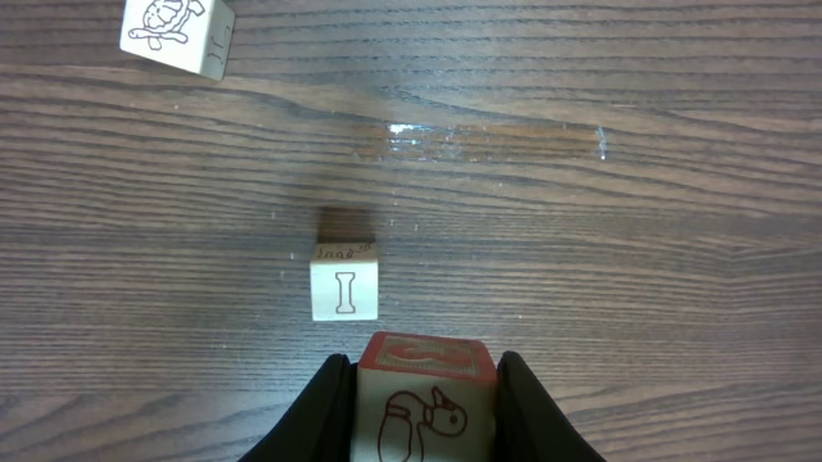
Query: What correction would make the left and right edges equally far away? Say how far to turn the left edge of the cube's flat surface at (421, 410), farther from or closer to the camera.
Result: turn it farther from the camera by 1°
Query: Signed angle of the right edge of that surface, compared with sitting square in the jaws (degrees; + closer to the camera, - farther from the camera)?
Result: 0
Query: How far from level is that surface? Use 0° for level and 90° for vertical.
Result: 21°
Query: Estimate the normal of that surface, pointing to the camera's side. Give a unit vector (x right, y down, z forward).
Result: [-0.01, -0.11, -0.99]
